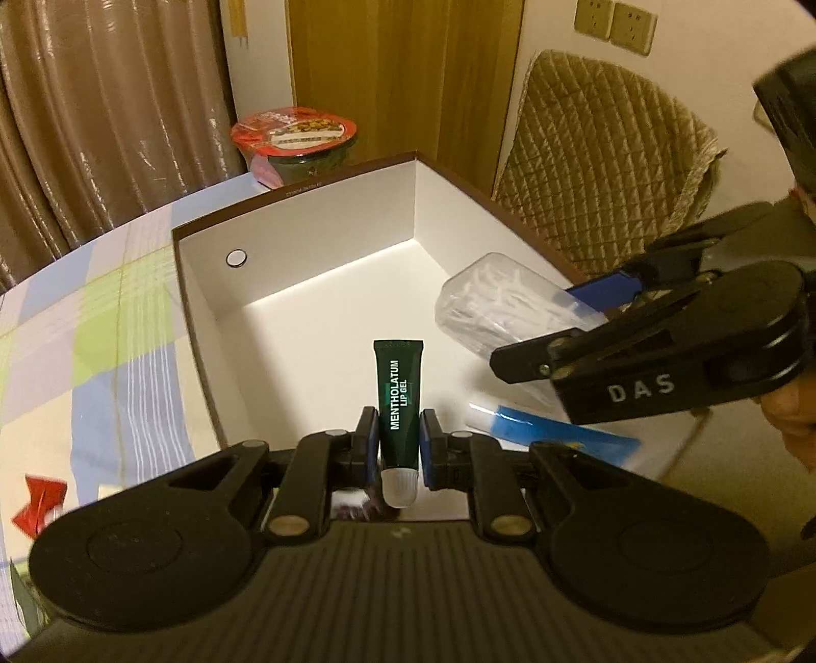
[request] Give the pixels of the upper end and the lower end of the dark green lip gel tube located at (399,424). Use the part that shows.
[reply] (398,339) and (401,508)
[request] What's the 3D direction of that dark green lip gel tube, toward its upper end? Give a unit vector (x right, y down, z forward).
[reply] x=-0.02, y=-0.88, z=0.48
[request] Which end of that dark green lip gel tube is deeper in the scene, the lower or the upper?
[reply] The upper end.
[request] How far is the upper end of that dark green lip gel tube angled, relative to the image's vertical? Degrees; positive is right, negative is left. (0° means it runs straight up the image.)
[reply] -1
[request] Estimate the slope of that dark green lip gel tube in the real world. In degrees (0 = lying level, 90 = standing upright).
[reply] 8 degrees.
